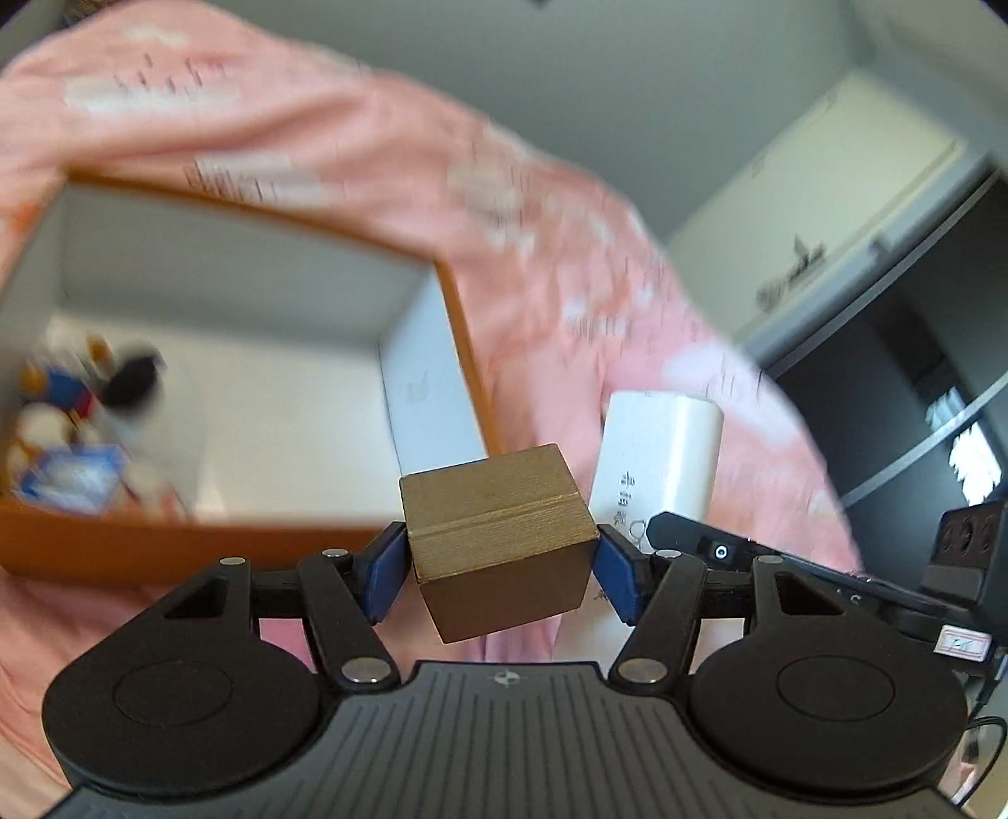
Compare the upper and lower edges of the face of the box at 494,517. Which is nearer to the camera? Lower
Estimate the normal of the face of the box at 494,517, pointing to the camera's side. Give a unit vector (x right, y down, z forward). (0.00, -0.73, -0.68)
